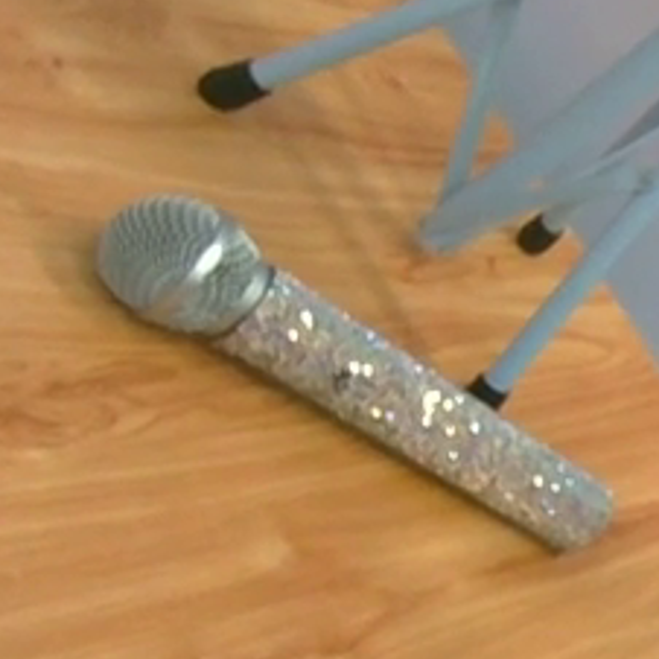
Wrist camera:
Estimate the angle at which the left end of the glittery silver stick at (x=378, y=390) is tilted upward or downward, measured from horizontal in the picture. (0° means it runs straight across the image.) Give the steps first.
Ends: left (x=111, y=220); right (x=600, y=532)
Result: 32° up
